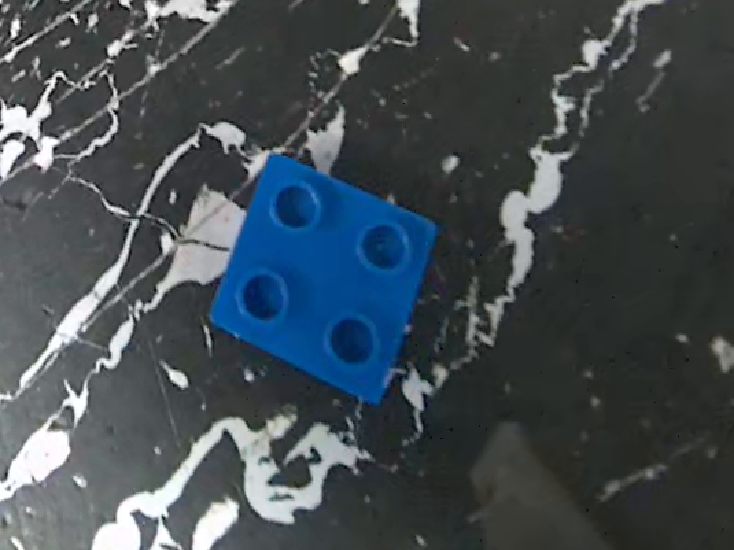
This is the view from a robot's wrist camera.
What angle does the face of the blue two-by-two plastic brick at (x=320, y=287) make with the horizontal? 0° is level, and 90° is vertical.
1°.

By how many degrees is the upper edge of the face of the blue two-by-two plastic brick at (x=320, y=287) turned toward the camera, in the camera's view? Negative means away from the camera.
-2

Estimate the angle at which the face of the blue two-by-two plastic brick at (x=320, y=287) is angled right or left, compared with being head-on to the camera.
Right by 3°.

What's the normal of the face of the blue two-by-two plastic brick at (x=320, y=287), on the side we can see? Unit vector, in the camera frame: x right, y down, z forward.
x=0.10, y=-0.04, z=-0.99

